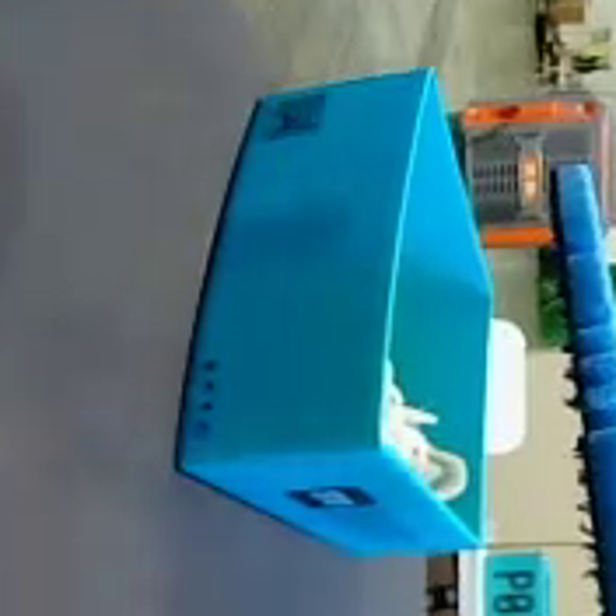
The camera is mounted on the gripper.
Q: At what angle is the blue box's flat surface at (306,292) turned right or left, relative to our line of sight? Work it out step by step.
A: Normal (right, down, forward): (-0.39, -0.46, -0.80)
Result: Left by 27°.
